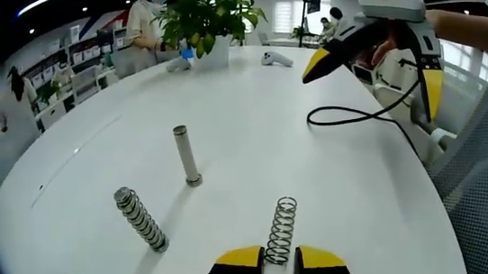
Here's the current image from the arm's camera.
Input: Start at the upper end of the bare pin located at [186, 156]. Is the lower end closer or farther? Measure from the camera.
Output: farther
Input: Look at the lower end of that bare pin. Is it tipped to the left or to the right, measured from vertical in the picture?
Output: right
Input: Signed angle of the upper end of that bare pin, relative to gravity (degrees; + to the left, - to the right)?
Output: -1
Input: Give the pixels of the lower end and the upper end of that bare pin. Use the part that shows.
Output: [196, 186] and [178, 125]
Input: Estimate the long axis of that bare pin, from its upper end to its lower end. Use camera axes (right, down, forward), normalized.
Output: x=0.05, y=0.84, z=0.54
